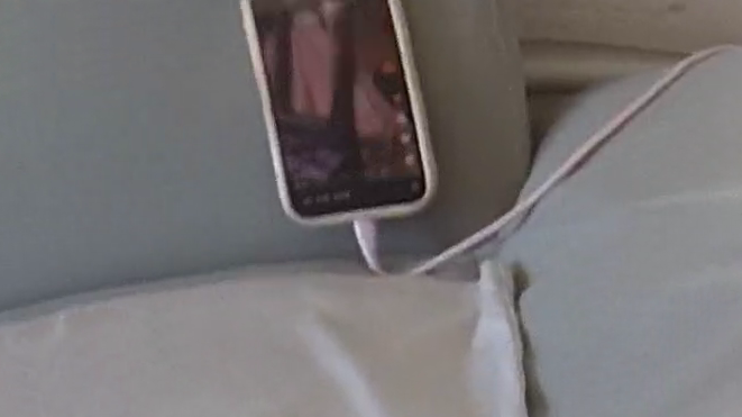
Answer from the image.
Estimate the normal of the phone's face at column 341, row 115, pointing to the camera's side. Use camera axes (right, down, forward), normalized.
x=-0.11, y=-0.10, z=-0.99
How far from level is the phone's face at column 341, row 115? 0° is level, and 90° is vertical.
63°
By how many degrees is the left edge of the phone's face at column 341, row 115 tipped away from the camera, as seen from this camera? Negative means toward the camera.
8
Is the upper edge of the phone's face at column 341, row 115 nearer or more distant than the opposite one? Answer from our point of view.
More distant
